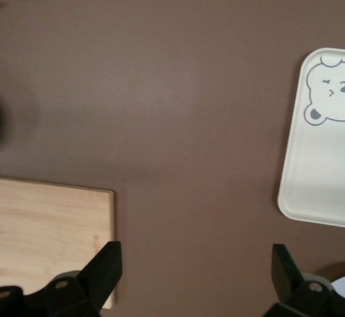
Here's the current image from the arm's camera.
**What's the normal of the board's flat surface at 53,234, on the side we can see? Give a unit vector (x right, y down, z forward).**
(-0.27, 0.18, -0.95)

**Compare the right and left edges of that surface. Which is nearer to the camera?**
The right edge

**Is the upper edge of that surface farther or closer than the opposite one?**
Closer

